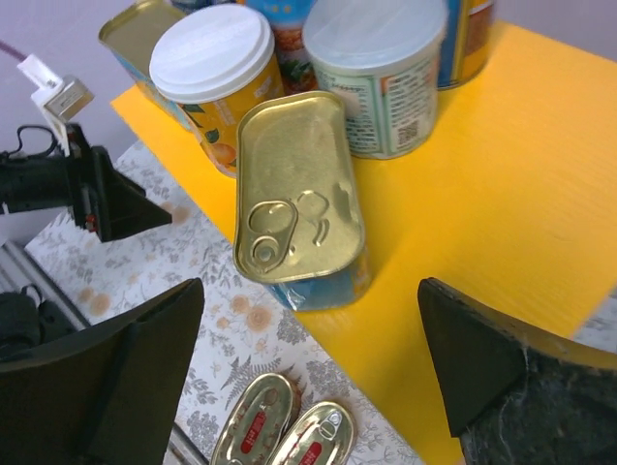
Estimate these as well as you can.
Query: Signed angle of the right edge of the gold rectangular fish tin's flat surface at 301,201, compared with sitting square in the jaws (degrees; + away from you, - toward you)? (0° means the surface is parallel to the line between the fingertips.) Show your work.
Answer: Normal (right, down, forward): x=-0.21, y=-0.43, z=-0.88
Line between the fingertips: x=1.00, y=0.00, z=-0.02
Result: -11
